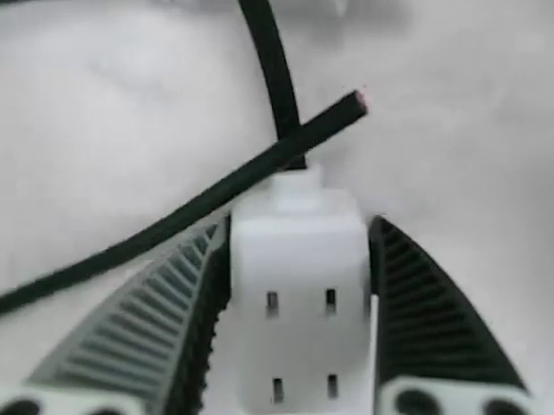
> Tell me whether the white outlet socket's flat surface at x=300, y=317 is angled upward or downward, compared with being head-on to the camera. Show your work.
Normal (right, down, forward): [-0.06, 0.33, -0.94]
Result: downward
